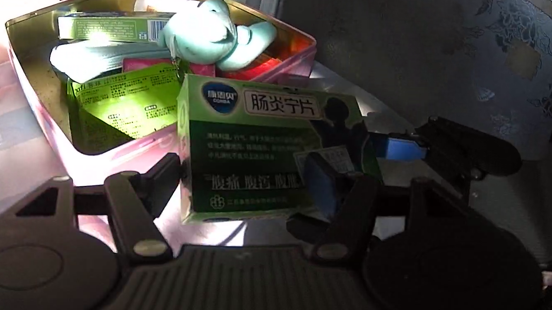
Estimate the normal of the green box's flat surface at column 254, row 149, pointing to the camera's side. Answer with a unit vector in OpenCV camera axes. (0.47, -0.31, -0.83)
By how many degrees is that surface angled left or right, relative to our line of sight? right by 26°
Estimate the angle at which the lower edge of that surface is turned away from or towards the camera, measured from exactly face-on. towards by 21°
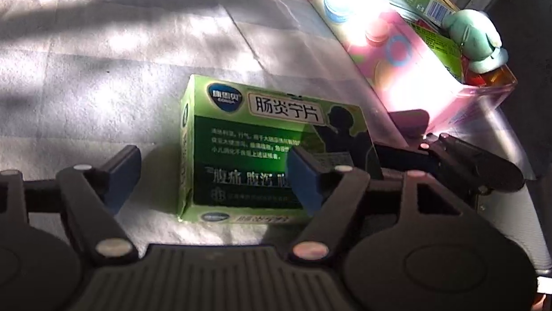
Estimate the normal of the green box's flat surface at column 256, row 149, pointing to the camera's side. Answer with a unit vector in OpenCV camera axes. (0.46, -0.43, -0.78)
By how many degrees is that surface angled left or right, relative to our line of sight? right by 27°
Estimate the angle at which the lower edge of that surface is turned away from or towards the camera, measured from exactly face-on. towards by 29°
